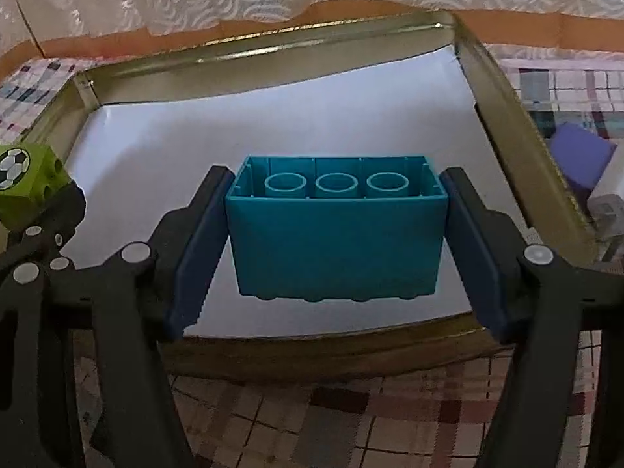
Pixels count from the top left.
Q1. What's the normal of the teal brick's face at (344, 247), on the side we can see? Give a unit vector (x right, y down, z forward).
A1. (-0.08, 0.55, -0.83)

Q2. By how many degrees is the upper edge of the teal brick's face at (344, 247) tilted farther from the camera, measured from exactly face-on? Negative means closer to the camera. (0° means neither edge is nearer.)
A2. -35

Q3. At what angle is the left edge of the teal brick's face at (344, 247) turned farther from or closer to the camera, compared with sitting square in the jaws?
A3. 2° farther.

